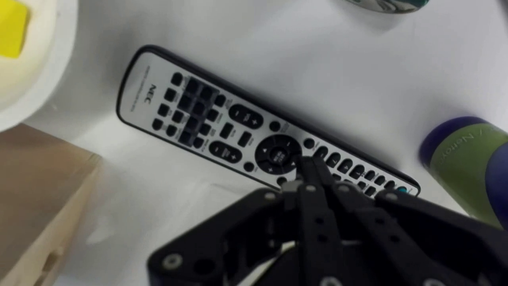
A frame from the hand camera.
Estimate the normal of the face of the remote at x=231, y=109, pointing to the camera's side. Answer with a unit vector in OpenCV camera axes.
(0.03, 0.47, -0.88)
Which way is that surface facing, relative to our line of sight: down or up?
Down.
